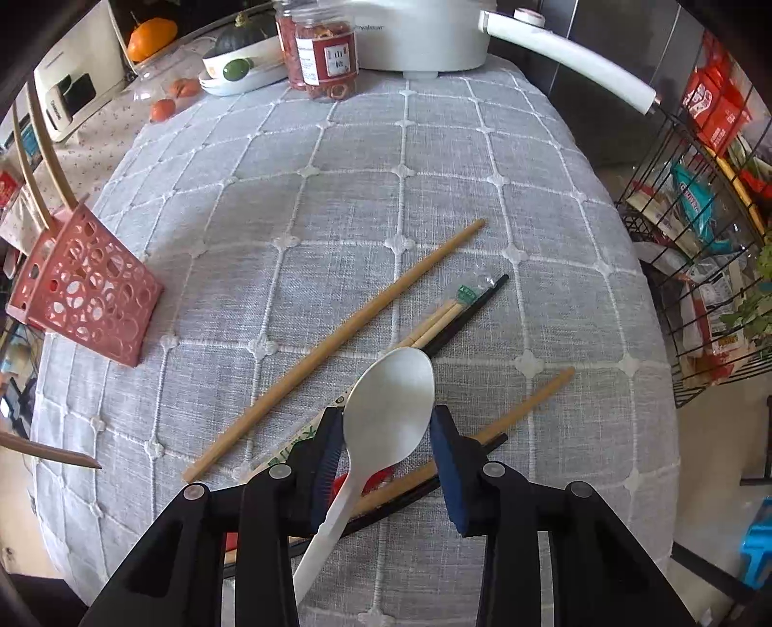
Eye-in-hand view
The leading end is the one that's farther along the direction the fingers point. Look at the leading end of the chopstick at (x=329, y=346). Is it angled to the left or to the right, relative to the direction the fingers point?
To the right
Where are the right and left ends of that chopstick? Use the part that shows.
(x=483, y=218) and (x=184, y=480)
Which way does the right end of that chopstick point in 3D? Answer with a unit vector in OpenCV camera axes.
[0.73, -0.63, 0.25]
